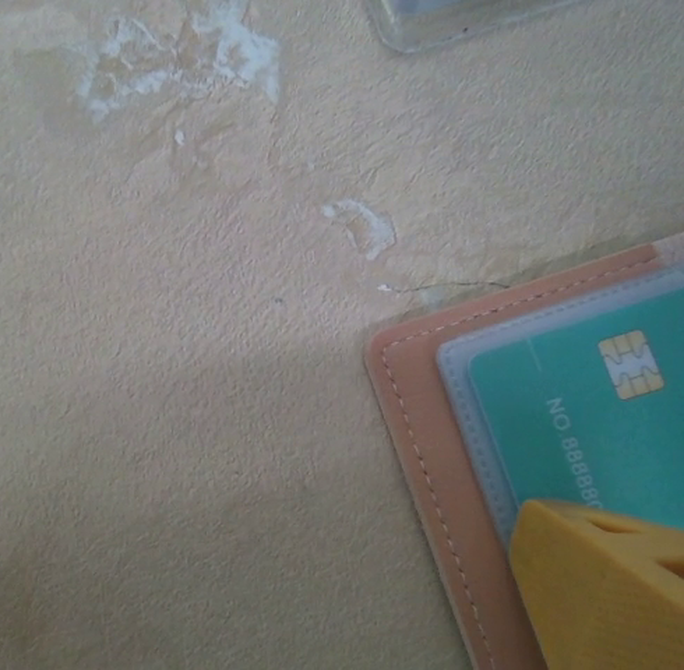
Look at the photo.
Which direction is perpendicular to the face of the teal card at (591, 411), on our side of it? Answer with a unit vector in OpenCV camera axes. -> x=0.18, y=-0.10, z=-0.98
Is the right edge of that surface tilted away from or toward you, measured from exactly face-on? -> away
